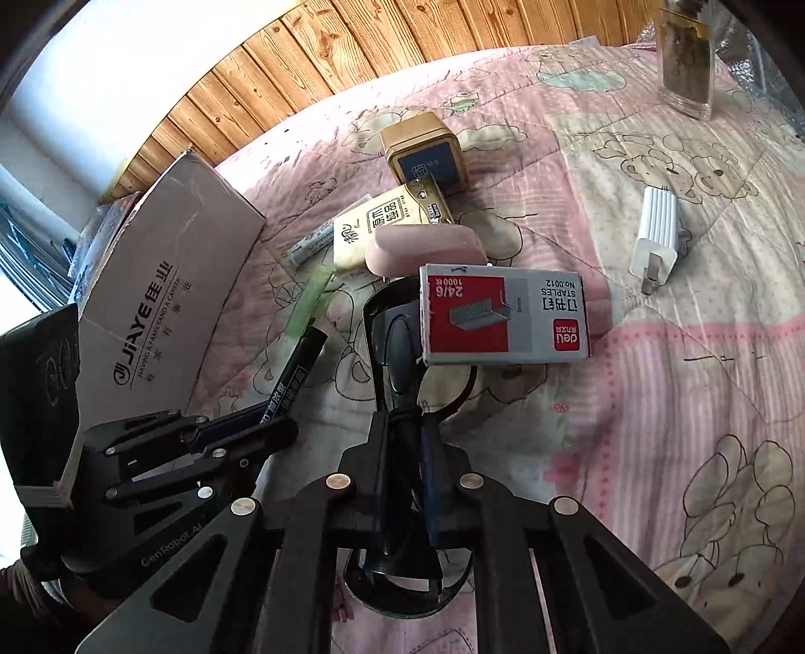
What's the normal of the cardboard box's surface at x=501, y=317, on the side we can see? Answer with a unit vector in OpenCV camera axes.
(-0.05, -0.20, -0.98)
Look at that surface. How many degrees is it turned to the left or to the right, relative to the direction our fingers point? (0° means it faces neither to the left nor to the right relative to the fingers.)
left by 4°
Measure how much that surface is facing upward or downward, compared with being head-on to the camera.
up by 14°
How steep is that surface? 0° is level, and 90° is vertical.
25°
